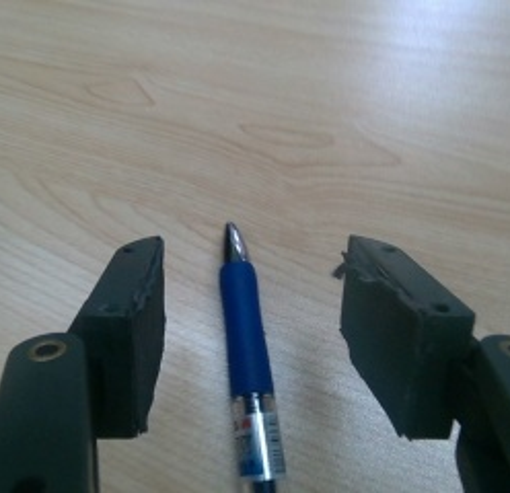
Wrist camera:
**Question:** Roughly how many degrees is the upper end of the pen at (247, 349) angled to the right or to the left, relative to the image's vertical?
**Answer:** 7° left

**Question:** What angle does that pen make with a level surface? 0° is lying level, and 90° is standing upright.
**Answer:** 2°

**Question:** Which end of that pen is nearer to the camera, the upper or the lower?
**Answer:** lower

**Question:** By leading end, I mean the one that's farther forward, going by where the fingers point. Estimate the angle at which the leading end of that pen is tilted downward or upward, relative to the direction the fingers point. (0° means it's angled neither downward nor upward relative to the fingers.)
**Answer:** 41° up

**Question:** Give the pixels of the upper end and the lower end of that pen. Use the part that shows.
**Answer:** (230, 222) and (265, 492)

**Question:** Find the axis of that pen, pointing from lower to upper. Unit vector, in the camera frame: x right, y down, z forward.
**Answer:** [-0.13, -0.84, 0.52]

